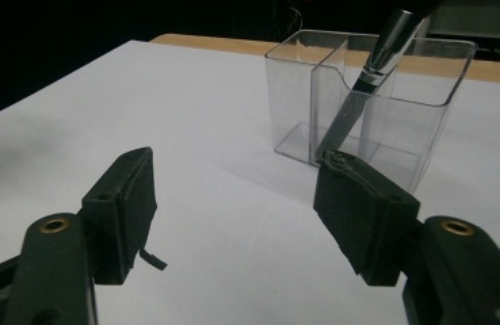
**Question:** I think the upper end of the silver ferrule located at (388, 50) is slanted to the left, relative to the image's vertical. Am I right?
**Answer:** no

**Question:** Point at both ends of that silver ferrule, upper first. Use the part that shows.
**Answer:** (411, 13) and (367, 82)

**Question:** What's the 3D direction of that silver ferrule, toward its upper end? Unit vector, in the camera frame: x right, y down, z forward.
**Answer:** [0.34, -0.75, -0.57]

